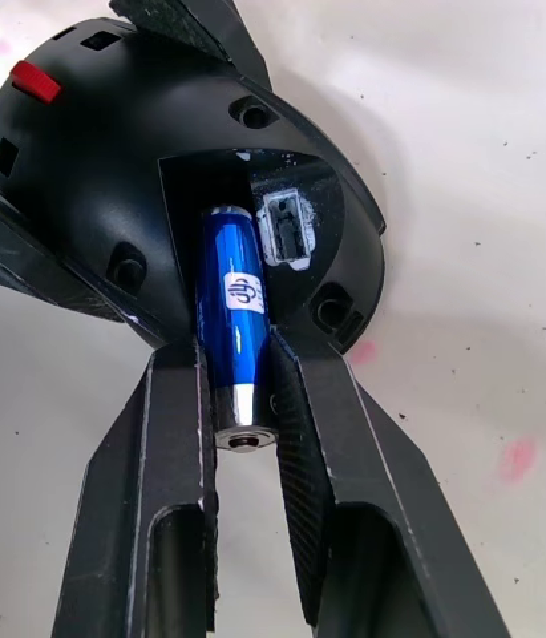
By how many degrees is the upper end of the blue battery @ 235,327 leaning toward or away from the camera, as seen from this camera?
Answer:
26 degrees away from the camera
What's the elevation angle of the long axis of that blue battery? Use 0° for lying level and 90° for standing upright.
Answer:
13 degrees
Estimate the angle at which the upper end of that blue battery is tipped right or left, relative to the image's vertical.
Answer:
3 degrees left
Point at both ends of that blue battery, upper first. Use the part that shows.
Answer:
227,205 and 242,451
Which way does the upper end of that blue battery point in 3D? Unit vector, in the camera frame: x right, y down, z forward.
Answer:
[-0.08, -0.90, 0.42]
